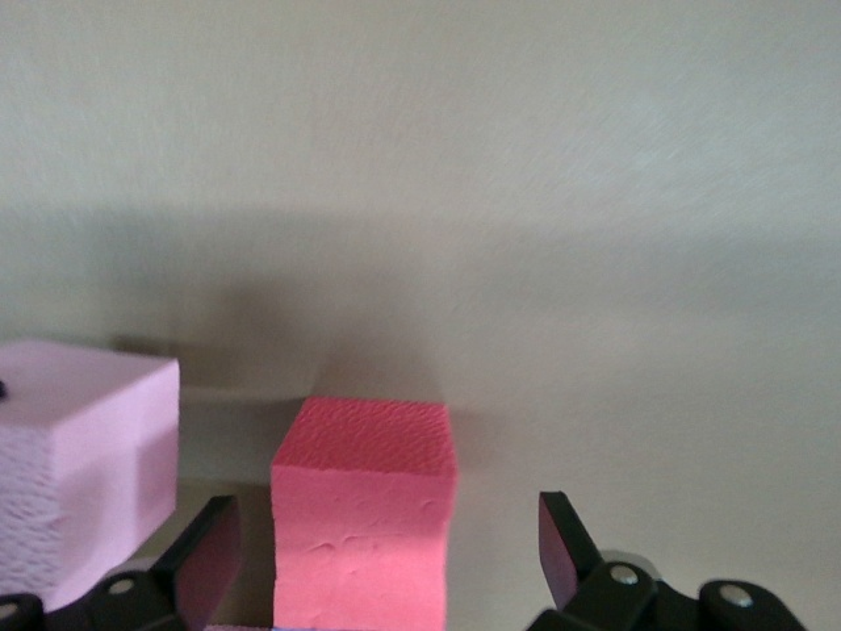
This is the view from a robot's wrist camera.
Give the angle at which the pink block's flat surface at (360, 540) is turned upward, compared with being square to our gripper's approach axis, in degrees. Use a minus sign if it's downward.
-4
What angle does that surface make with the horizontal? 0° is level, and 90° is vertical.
3 degrees
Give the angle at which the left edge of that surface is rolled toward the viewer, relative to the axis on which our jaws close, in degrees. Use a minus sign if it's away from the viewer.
-2
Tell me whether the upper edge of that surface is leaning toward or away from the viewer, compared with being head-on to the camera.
toward the viewer
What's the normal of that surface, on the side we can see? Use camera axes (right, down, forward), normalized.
x=-0.03, y=0.19, z=-0.98
